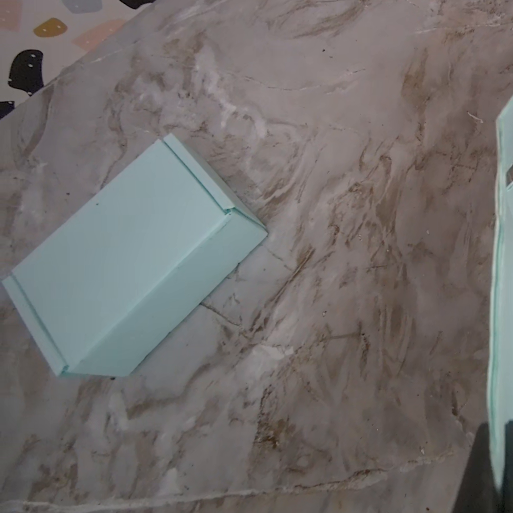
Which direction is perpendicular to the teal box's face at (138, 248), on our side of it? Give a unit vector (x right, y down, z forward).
(-0.58, -0.26, -0.77)
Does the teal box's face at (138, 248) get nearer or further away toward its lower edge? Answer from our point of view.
Nearer.
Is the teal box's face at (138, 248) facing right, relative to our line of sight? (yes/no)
No.
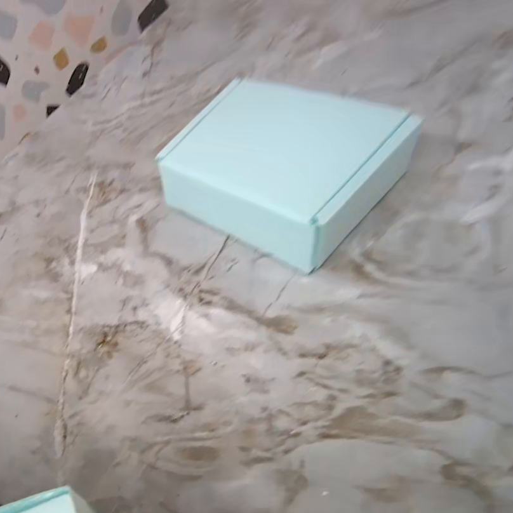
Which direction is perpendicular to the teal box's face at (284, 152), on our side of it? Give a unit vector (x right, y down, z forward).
(-0.14, -0.66, -0.74)
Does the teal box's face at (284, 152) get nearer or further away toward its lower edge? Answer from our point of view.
Nearer.
